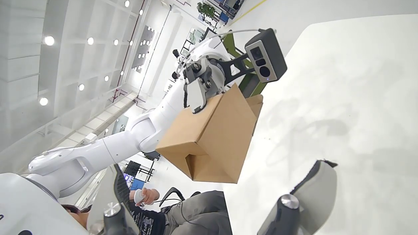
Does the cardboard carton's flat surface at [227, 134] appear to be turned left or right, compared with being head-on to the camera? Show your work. Normal (right, down, forward): (0.68, -0.25, -0.69)
Result: right
